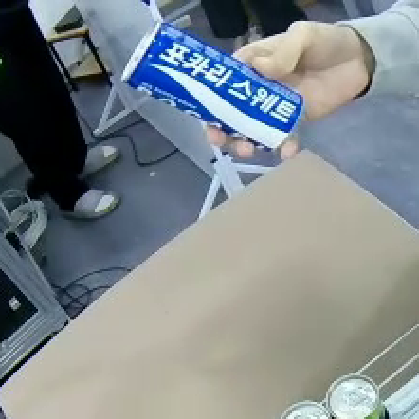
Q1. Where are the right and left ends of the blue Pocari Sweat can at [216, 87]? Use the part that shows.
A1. [293, 130] and [138, 47]

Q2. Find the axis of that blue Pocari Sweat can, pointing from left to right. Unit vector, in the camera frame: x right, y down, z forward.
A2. [0.87, 0.45, 0.20]

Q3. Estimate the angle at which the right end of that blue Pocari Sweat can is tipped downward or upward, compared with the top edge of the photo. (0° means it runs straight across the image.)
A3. 28 deg down

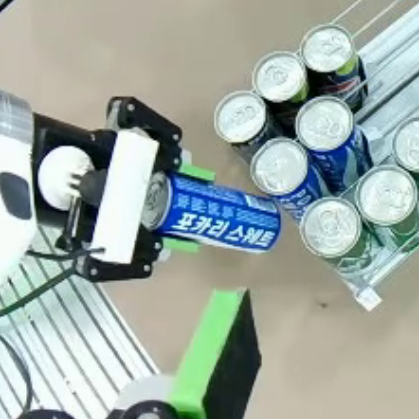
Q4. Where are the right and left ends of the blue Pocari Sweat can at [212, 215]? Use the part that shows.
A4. [279, 232] and [145, 197]

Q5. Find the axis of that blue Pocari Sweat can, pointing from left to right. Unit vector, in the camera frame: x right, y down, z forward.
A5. [0.75, 0.19, 0.63]

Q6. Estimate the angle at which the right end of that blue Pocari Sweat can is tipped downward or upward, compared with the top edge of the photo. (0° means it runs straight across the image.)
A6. 15 deg down

